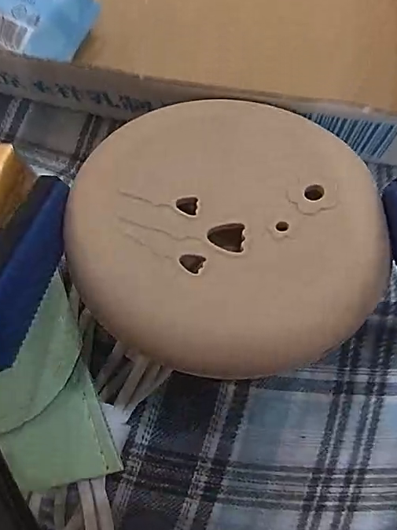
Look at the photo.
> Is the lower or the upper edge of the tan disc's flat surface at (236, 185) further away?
upper
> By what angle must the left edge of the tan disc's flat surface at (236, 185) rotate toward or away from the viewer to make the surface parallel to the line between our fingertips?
0 degrees
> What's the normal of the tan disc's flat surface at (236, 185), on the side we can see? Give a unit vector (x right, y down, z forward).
[-0.04, -0.35, -0.94]
